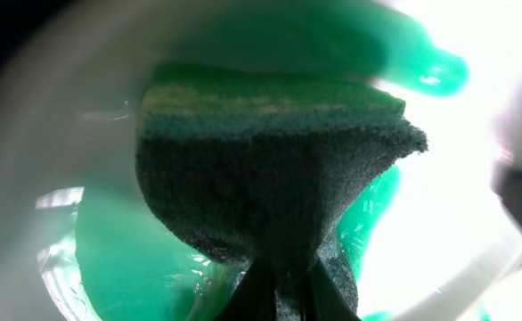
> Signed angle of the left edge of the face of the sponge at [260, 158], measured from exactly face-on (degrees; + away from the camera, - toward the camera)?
-6
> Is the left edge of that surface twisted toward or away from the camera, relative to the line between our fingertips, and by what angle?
11° toward the camera.
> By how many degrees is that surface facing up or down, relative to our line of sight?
3° down.
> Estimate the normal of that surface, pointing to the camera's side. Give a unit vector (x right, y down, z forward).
[0.10, 0.06, -0.99]
